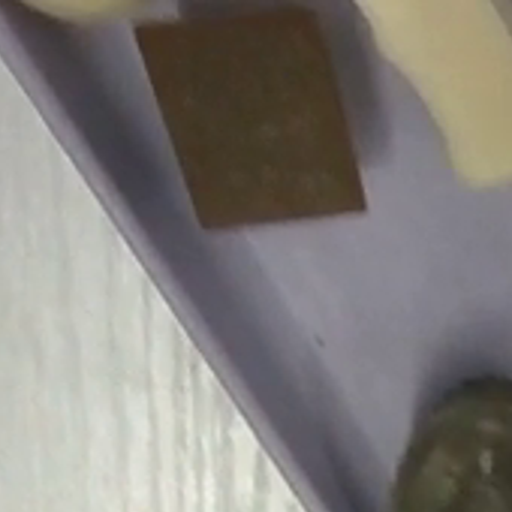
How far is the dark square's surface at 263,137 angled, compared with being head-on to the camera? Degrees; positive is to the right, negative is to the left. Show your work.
Normal (right, down, forward): [-0.15, 0.11, -0.98]
Result: -8
